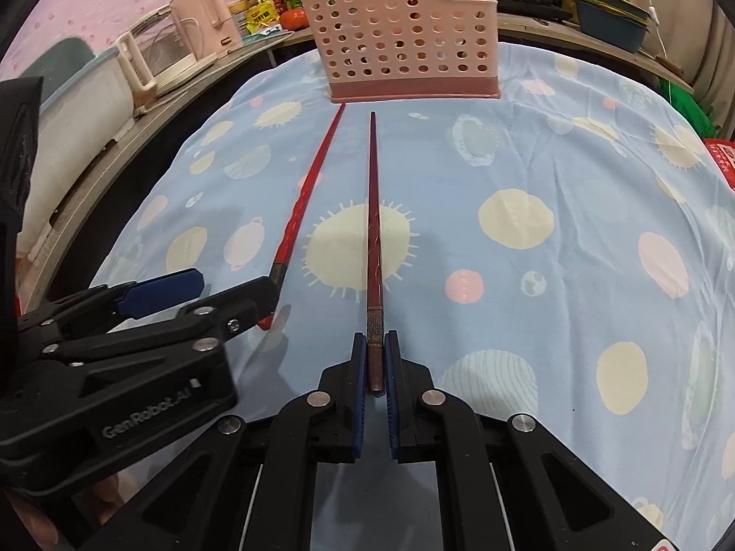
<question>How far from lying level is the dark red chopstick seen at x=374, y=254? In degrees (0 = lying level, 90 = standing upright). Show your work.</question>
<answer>Ends: upper x=372, y=112; lower x=376, y=397
Axis, lower to upper (right, down, forward): [0.00, -0.83, 0.55]
Up: [-0.21, -0.51, -0.83]
Result: 2°</answer>
